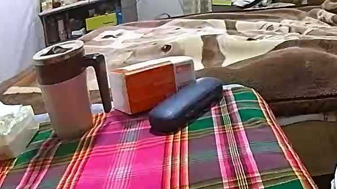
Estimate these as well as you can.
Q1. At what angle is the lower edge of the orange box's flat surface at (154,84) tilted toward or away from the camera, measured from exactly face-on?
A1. away from the camera by 3°

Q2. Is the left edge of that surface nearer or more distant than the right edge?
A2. nearer

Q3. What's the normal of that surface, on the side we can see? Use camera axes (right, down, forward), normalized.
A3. [0.44, 0.07, -0.89]

